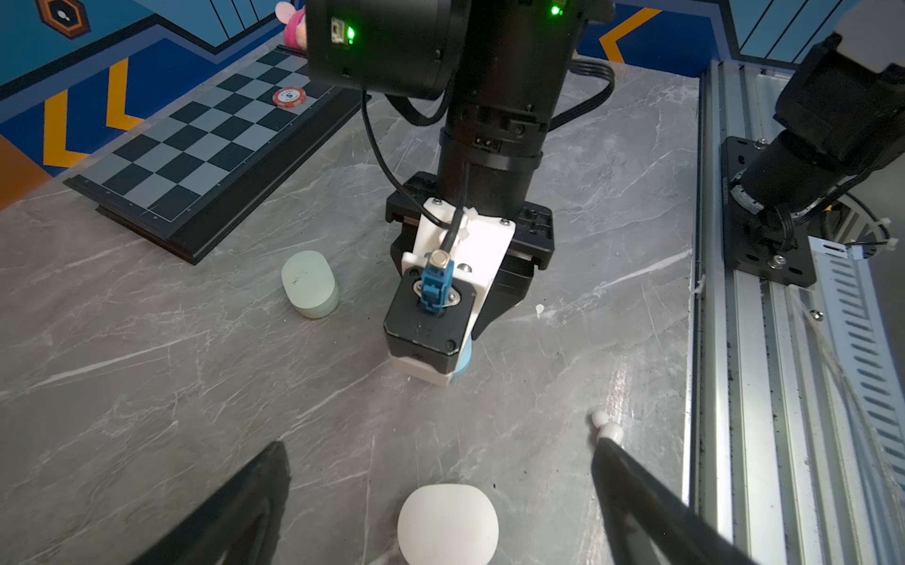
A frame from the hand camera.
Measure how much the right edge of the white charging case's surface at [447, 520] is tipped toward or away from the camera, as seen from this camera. 0 deg
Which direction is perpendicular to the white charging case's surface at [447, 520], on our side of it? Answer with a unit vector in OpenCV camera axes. [0.01, -0.56, -0.83]
